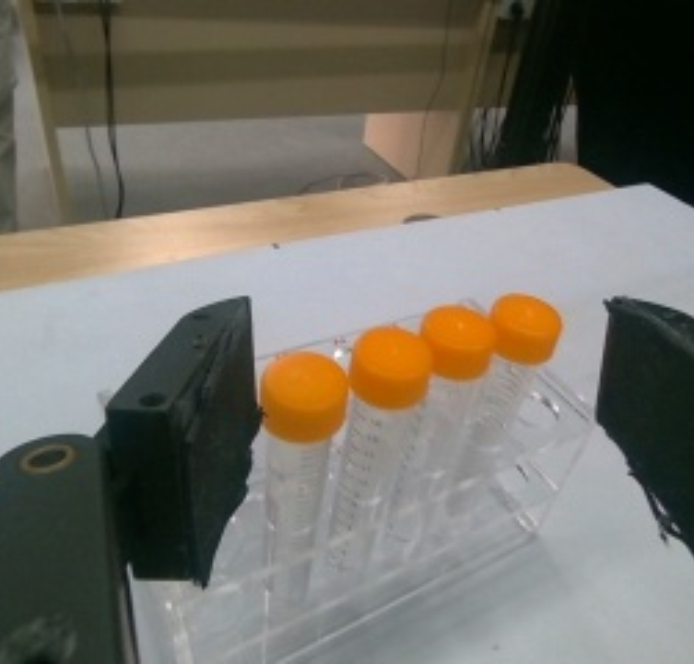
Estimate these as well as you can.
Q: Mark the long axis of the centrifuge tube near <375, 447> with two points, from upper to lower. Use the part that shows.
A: <404, 329> and <343, 572>
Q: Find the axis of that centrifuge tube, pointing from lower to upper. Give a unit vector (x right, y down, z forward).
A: x=0.15, y=-0.81, z=-0.57
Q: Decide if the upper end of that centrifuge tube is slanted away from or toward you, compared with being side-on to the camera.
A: Toward me
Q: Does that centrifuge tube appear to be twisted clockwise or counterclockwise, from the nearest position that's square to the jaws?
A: Clockwise
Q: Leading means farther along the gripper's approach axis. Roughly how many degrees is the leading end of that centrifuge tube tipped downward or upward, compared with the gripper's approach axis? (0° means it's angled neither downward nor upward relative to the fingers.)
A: 72° downward
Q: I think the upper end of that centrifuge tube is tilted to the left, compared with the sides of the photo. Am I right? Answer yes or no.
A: No
